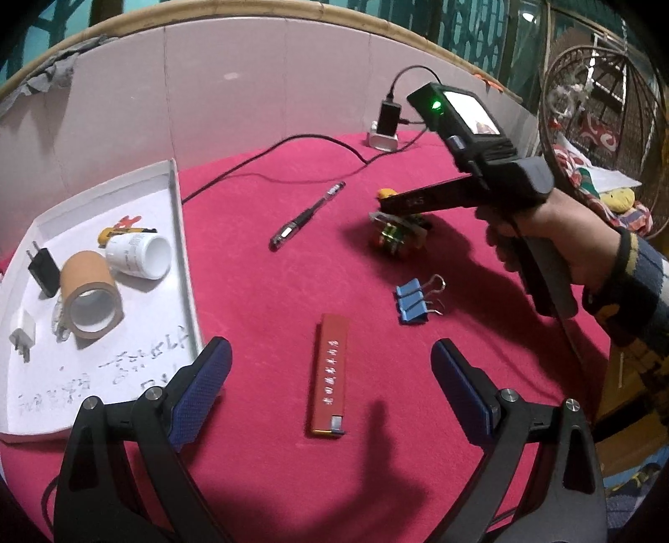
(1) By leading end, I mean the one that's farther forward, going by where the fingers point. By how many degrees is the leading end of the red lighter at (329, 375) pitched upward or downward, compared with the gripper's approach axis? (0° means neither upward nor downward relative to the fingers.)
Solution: 31° up
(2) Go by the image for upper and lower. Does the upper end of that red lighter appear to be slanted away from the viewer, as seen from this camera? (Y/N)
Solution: Y
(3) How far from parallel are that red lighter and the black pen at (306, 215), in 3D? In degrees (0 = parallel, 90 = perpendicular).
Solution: 24°
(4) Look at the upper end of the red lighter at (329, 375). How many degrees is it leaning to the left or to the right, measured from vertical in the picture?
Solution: 3° right
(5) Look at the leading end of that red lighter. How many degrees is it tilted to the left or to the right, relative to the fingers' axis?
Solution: 3° right
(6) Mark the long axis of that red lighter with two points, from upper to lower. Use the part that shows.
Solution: (332, 314) and (325, 436)
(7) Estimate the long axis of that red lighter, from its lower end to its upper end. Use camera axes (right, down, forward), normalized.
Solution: x=0.04, y=-0.72, z=0.70
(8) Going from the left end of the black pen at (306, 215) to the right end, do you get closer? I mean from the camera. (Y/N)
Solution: N
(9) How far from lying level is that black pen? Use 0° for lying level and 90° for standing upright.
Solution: 1°
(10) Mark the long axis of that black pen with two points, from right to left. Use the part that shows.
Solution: (344, 182) and (269, 249)
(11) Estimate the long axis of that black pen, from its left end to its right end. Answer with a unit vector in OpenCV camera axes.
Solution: x=0.44, y=-0.61, z=0.66
